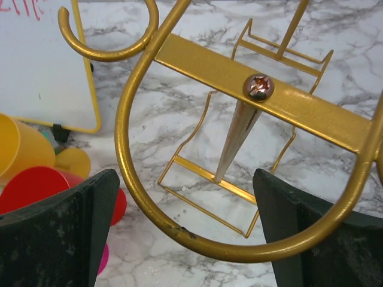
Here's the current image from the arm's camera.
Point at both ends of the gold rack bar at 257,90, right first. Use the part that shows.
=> 365,141 and 159,45
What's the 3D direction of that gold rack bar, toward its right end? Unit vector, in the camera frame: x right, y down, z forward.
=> [0.87, 0.46, -0.16]
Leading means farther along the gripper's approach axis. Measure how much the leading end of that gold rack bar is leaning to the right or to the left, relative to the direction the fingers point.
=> Left by 62 degrees.
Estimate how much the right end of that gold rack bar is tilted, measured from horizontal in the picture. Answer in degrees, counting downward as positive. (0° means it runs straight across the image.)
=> 25
